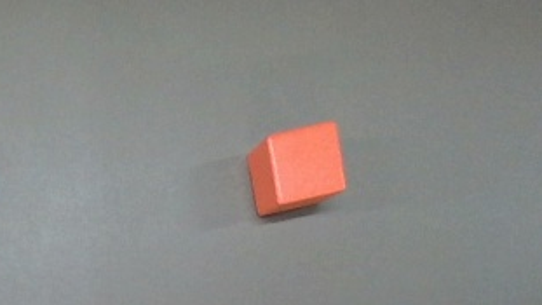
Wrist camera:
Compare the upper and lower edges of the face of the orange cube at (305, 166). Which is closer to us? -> Lower.
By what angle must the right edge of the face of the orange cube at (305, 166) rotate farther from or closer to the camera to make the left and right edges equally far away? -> Turn it 18 degrees closer to the camera.
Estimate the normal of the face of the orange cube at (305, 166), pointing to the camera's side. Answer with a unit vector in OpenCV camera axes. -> [0.26, -0.21, -0.94]
